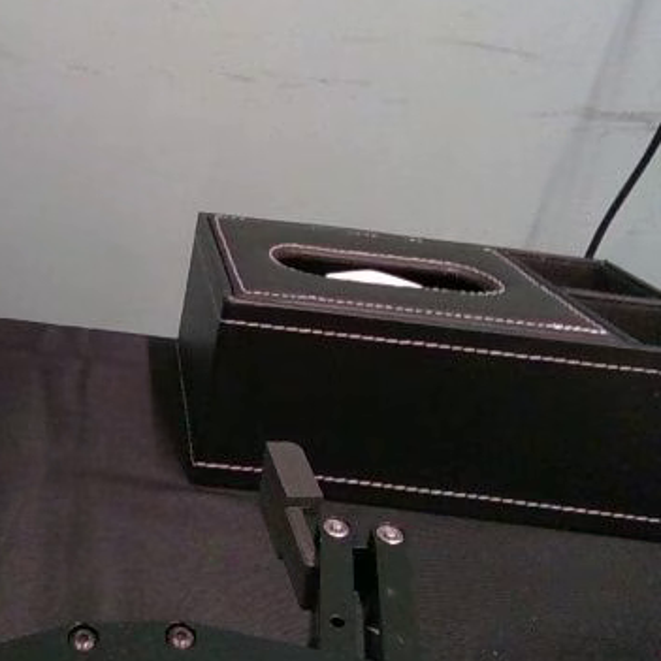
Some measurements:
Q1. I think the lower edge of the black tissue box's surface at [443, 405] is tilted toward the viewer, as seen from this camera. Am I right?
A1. No.

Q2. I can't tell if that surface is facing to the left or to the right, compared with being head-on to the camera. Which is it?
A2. Right.

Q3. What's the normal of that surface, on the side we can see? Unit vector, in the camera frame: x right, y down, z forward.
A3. (0.25, 0.46, -0.85)

